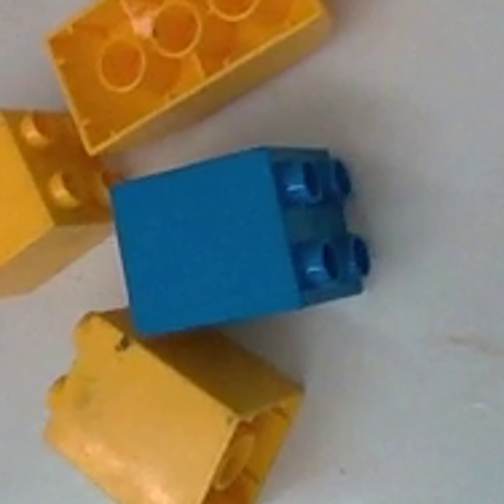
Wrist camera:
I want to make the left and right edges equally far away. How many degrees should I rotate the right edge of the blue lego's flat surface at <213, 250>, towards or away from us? turn it away from us by 28°
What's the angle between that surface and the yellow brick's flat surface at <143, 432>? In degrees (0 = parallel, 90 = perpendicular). 1°
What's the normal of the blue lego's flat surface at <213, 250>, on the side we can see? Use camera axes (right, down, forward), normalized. x=-0.43, y=0.07, z=-0.90
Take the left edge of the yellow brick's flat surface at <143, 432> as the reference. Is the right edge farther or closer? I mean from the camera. closer
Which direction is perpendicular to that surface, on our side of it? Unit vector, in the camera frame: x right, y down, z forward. x=-0.43, y=0.06, z=-0.90
